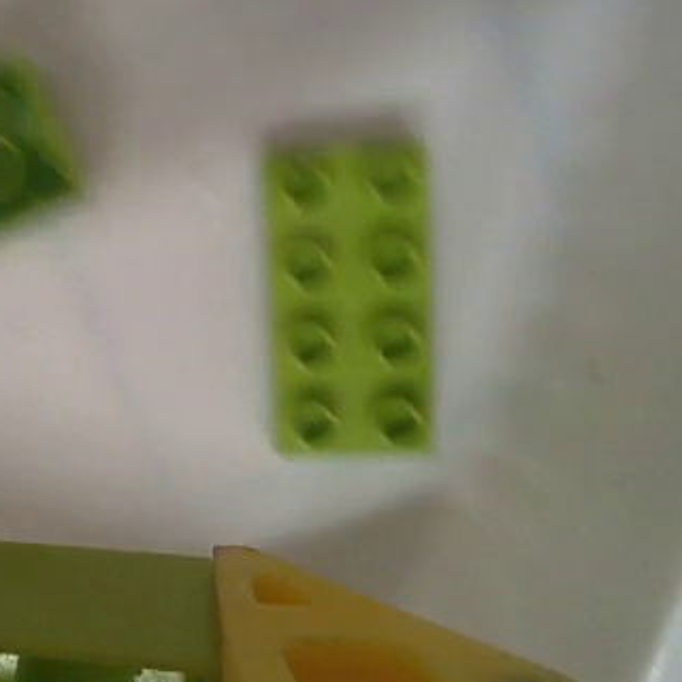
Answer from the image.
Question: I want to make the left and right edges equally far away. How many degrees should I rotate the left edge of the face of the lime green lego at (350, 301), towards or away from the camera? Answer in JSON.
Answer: {"turn": "away", "degrees": 6}

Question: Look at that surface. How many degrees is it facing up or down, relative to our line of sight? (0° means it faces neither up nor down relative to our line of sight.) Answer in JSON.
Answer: {"direction": "down", "degrees": 10}

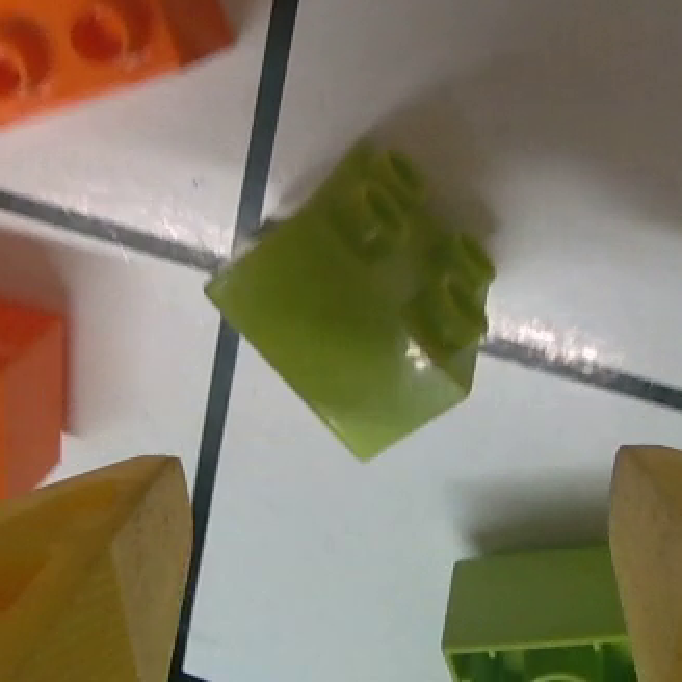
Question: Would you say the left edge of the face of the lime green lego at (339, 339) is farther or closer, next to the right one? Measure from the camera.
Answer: Farther.

